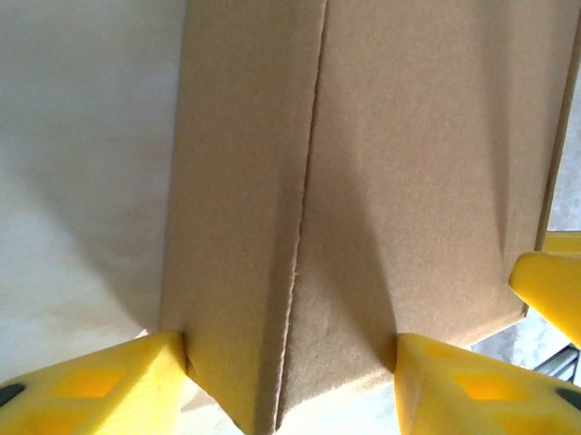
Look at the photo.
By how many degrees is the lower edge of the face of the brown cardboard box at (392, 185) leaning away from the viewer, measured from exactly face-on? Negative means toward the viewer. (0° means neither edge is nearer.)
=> 8
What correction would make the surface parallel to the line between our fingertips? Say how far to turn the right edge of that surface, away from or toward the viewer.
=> turn it toward the viewer by 38°
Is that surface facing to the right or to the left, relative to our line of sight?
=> to the right
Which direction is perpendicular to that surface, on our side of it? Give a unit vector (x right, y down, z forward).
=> [0.63, 0.14, -0.76]
